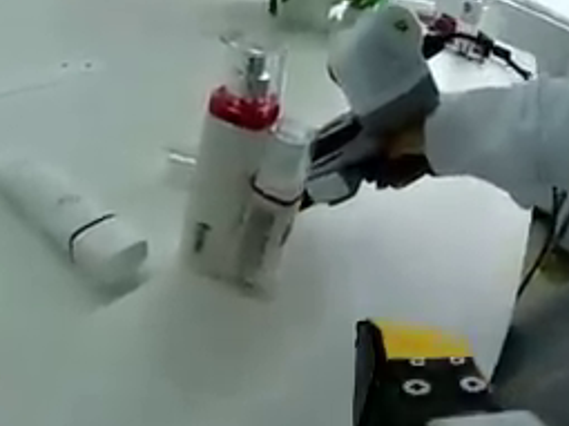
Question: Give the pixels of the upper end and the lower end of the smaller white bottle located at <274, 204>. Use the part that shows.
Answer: <293, 120> and <250, 286>

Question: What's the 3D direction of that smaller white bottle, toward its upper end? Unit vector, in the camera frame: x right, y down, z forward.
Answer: [0.22, -0.82, -0.53]

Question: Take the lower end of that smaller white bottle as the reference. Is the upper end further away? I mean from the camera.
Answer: Nope.

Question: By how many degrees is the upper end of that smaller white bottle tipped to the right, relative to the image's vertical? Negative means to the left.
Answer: 15

